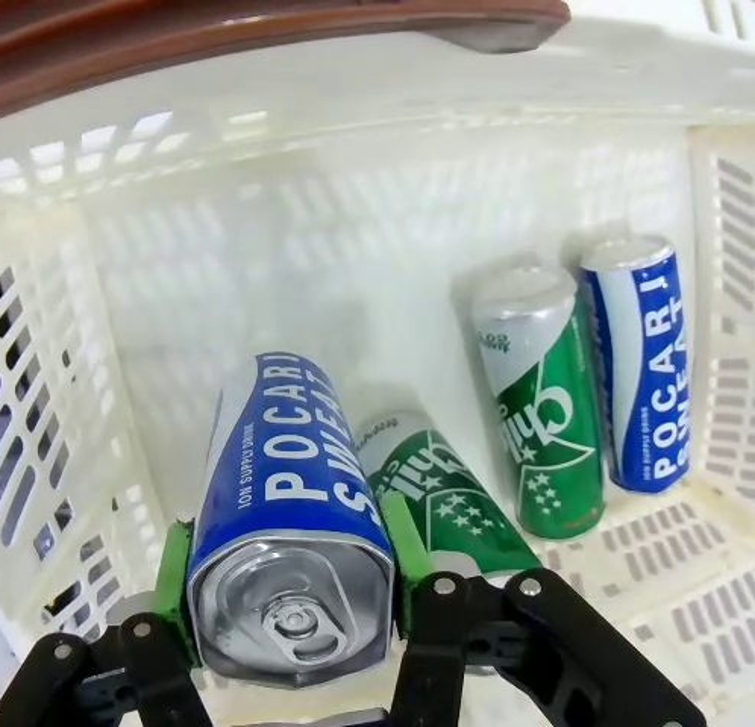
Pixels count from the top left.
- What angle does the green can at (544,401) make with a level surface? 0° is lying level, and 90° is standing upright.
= 3°.
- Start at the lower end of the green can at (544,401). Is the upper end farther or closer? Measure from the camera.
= Closer.
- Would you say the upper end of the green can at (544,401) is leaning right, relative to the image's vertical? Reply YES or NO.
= NO
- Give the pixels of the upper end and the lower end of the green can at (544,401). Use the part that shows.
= (514,267) and (564,538)
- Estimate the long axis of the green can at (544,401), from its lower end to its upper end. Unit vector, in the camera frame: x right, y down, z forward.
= [-0.30, -0.90, -0.31]
